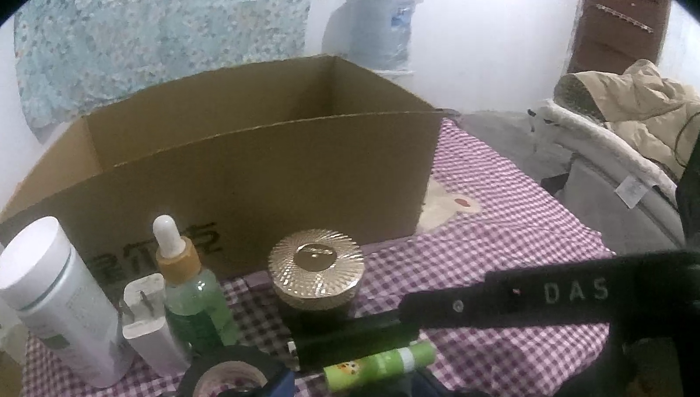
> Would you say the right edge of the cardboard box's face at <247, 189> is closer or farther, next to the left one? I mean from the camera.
Farther
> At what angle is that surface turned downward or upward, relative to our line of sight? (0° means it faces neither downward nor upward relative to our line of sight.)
Down by 32 deg
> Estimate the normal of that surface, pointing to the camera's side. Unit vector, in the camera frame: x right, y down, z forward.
[0.36, 0.56, -0.74]
